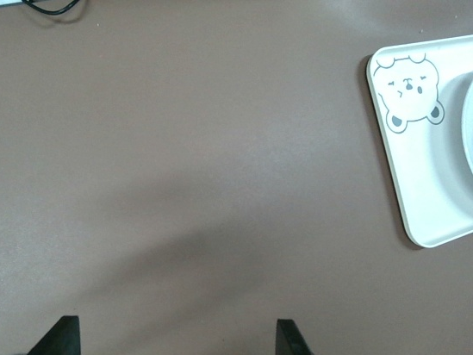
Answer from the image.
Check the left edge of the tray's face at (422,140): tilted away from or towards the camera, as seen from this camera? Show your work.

Normal (right, down, forward): x=0.38, y=-0.14, z=-0.91
Result: towards

